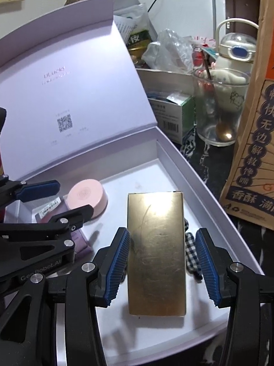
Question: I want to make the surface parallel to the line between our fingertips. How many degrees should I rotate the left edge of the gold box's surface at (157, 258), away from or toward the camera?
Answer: turn it toward the camera by 3°

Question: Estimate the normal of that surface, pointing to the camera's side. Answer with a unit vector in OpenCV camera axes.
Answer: x=-0.19, y=-0.33, z=-0.92

